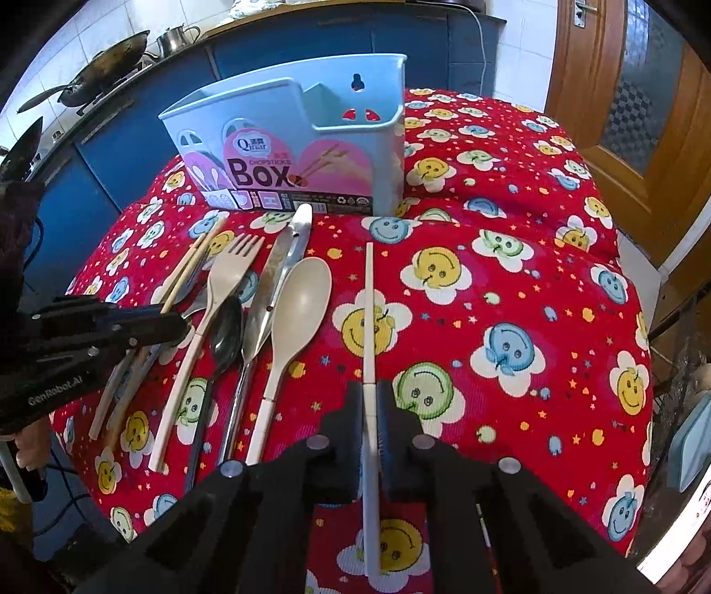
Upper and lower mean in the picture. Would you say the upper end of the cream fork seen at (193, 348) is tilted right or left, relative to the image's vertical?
right
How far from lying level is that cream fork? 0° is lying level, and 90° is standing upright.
2°
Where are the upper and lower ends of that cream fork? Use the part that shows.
(252, 231) and (155, 471)
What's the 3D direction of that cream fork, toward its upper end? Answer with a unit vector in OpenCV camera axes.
[0.27, -0.85, 0.46]
